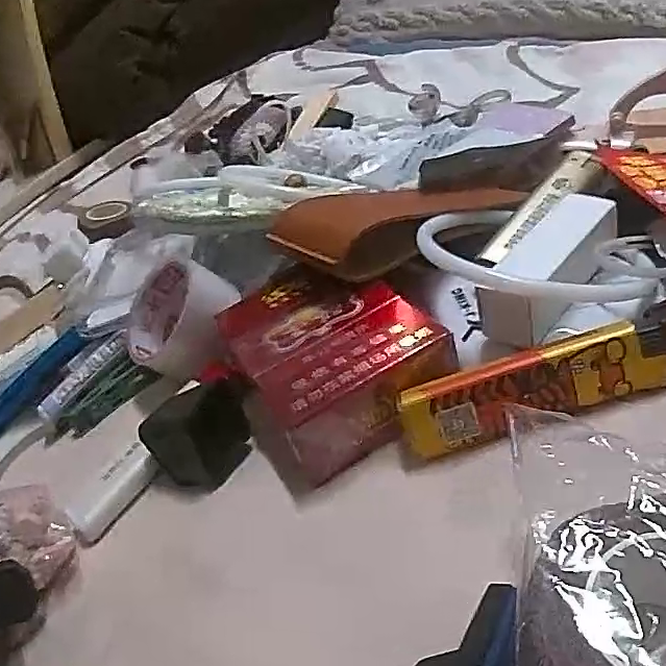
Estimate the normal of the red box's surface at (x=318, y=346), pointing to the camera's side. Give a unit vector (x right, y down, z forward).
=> (-0.31, -0.81, -0.49)
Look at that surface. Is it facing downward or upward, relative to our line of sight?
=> up
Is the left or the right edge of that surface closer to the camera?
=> right
